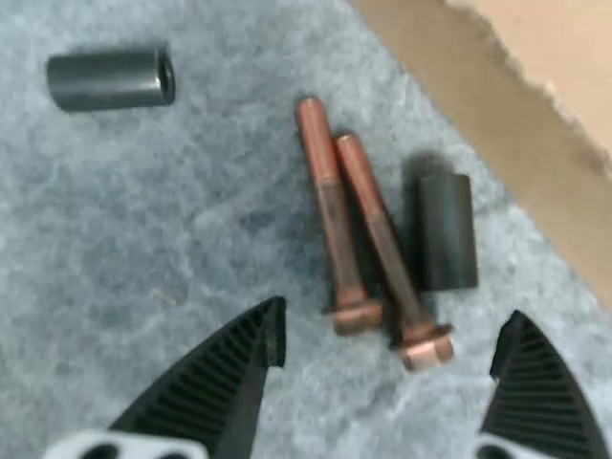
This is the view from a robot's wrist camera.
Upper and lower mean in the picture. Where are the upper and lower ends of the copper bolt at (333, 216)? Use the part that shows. (307, 98) and (359, 332)
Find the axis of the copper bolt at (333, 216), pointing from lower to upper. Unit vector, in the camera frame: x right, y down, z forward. [-0.20, -0.97, 0.16]
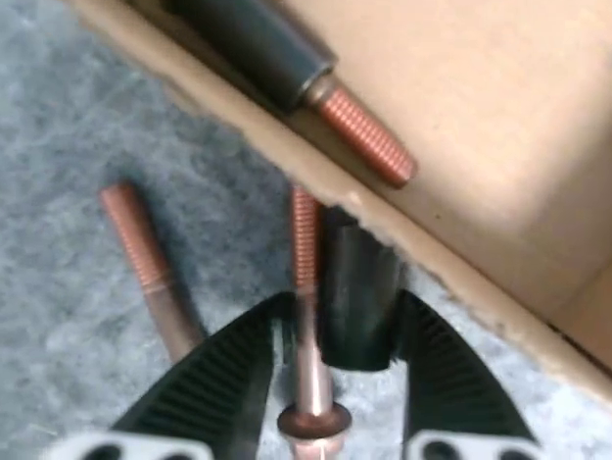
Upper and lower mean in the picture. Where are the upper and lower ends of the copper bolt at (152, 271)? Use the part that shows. (114, 184) and (189, 355)
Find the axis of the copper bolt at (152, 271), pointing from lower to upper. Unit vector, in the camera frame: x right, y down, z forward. [-0.35, -0.93, -0.15]
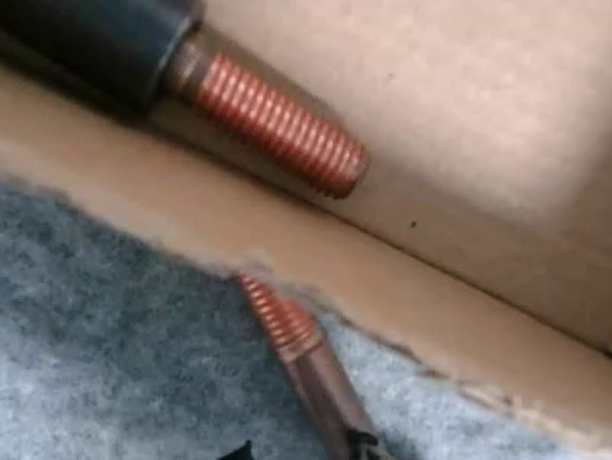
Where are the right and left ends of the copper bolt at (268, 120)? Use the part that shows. (359, 179) and (172, 56)
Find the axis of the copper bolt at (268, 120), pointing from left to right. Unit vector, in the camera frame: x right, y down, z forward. [0.83, 0.50, 0.23]
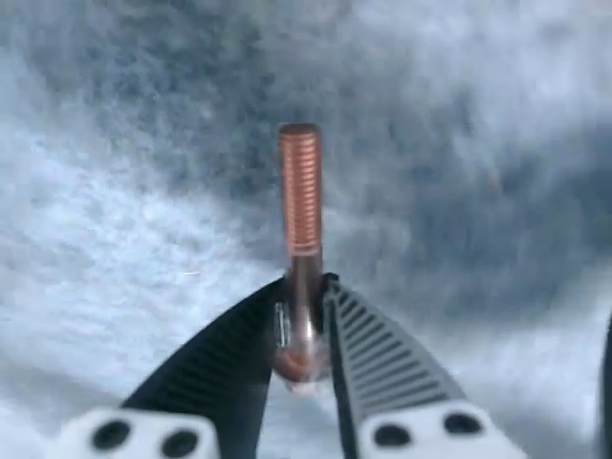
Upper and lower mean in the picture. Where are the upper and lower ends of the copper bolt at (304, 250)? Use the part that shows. (300, 123) and (307, 381)
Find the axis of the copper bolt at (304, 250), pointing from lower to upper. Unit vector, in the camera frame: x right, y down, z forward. [-0.02, -0.90, -0.44]
